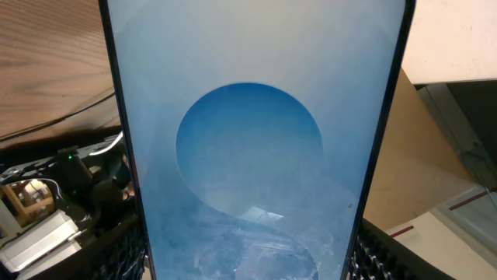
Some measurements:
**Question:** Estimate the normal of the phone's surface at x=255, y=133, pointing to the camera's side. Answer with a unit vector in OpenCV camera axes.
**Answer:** (-0.04, 0.36, -0.93)

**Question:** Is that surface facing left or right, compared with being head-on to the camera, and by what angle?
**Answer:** 1 degree left

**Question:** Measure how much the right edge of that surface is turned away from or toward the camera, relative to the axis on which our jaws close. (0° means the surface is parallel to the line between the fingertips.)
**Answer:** 2 degrees toward

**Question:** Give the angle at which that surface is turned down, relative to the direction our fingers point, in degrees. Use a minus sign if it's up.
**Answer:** -5

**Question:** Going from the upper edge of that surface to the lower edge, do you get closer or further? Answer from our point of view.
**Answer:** further

